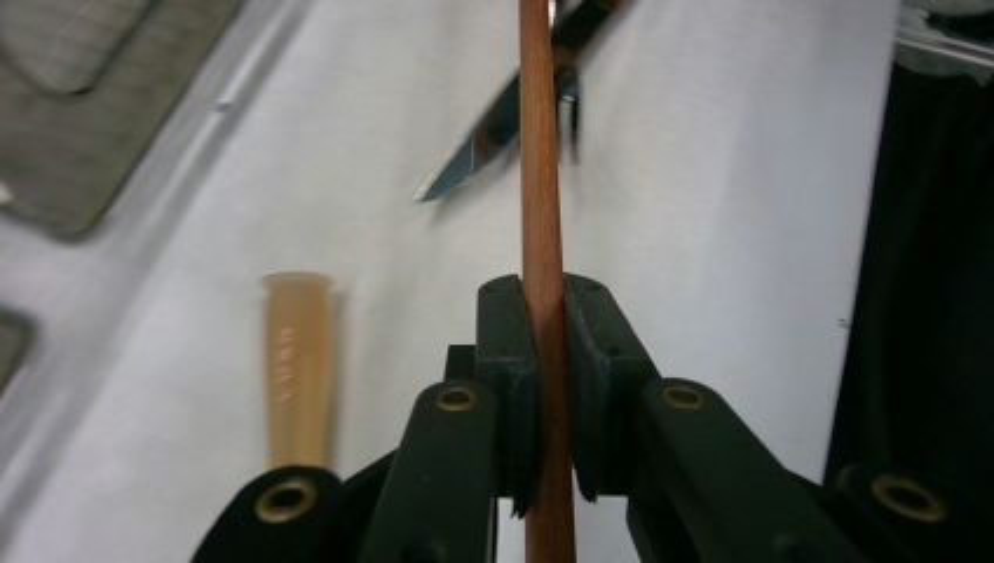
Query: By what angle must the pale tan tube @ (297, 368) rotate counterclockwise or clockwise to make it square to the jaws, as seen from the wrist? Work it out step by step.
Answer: Ends: upper (296, 273); lower (299, 468)
Axis, lower to upper (right, down, forward): x=-0.07, y=-0.99, z=0.13
Fingers: x=0.00, y=-0.30, z=0.95
Result: turn it 4° clockwise
